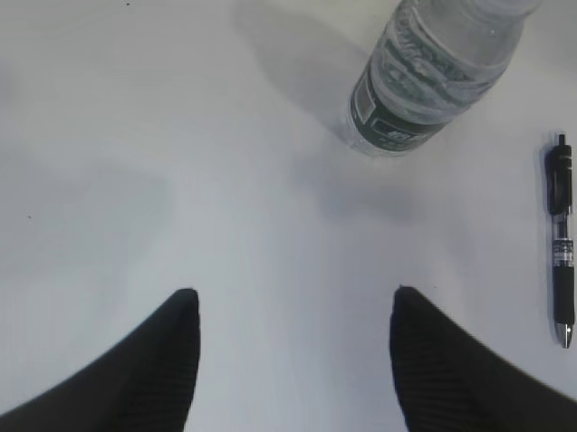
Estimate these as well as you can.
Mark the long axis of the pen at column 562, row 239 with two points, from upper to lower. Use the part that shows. column 557, row 134 and column 566, row 348
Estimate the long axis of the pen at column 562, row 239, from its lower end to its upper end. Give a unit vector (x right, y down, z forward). [0.04, -0.99, 0.11]
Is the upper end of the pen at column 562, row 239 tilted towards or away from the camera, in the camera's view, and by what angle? 4 deg away from the camera
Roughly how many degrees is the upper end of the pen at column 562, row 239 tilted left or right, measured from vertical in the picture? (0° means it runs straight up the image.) 2 deg left
